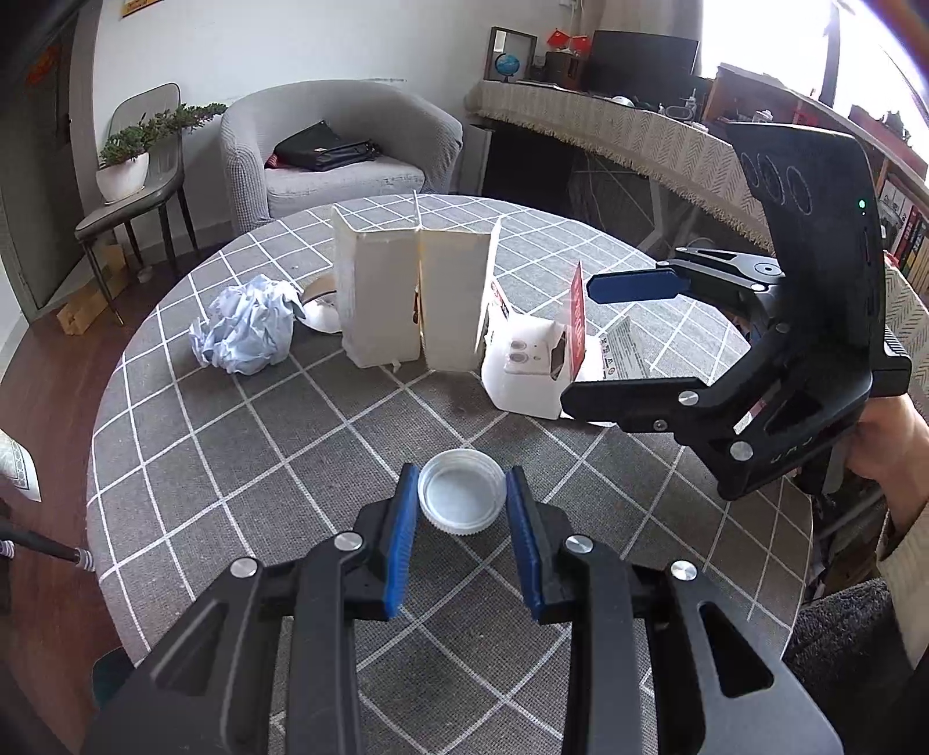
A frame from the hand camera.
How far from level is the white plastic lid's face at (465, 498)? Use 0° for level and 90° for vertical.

11 deg

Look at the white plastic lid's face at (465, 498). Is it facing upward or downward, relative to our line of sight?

upward

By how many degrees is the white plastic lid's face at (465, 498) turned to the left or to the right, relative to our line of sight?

to the right by 12 deg

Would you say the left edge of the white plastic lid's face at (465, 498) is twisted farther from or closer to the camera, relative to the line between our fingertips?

closer to the camera

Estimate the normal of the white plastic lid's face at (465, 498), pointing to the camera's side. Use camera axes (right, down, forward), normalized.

x=0.19, y=-0.54, z=-0.82

